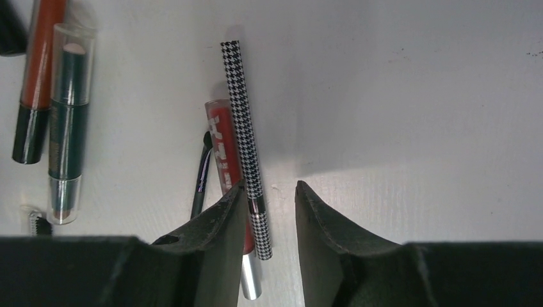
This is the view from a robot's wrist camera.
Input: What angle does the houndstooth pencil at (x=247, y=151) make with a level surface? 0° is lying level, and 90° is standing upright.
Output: 1 deg.
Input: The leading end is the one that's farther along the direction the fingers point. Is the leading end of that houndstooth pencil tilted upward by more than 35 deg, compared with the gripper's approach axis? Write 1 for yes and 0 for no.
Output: 1
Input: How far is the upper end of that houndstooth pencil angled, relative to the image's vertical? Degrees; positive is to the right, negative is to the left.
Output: -9
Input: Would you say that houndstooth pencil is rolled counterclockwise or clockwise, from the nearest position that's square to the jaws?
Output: Counterclockwise.
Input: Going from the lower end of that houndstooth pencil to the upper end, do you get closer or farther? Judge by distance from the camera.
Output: Closer.
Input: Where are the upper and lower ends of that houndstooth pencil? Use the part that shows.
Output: (x=229, y=41) and (x=265, y=259)
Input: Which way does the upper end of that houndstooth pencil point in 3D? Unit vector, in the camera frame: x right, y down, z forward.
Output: x=-0.12, y=-0.93, z=-0.35
